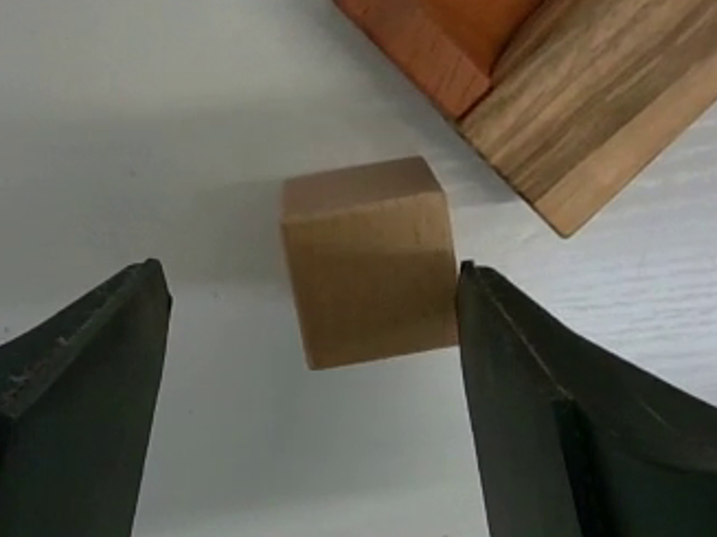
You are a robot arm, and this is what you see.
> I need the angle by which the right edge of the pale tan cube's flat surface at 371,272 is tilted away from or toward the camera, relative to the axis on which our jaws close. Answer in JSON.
{"direction": "away", "degrees": 3}
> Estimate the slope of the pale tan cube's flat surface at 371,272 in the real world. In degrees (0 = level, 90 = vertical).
5°
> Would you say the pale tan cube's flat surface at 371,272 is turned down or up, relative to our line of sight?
down
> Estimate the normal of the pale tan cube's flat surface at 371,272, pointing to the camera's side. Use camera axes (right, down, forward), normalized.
(0.07, 0.41, -0.91)
